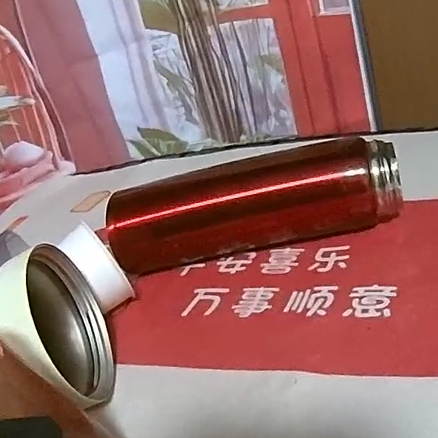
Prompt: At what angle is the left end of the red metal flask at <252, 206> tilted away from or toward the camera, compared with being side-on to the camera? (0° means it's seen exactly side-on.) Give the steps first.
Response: Ends: left <107, 243>; right <400, 177>
Axis, right to left (right, down, forward): (-0.94, 0.21, 0.27)
Result: Away by 13 degrees

